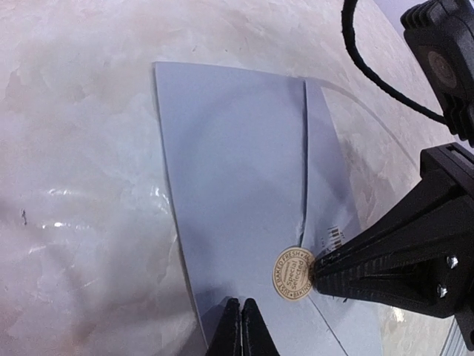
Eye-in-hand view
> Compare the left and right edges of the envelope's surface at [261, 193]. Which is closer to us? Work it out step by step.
Normal (right, down, forward): [0.46, -0.28, -0.84]
Result: The left edge.
